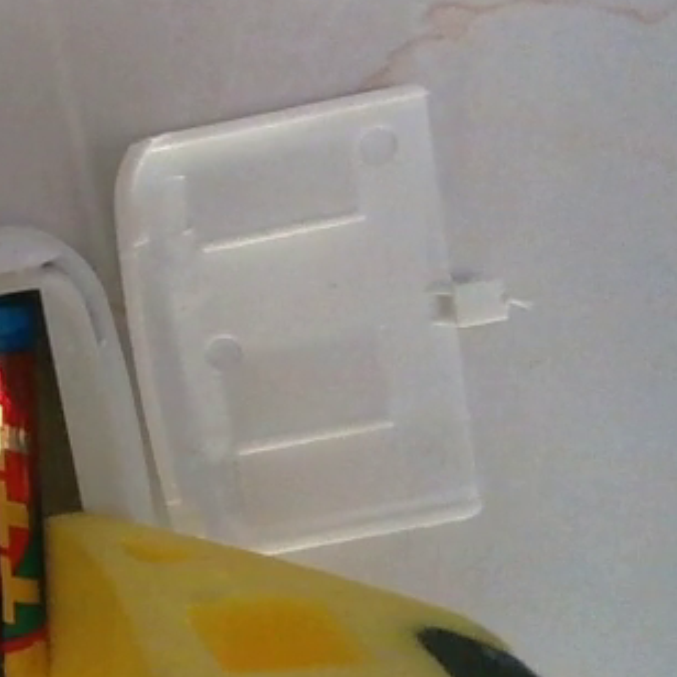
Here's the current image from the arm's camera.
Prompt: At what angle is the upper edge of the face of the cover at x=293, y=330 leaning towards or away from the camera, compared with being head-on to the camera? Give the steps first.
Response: Normal (right, down, forward): [0.33, 0.27, -0.90]
Result: 16° towards

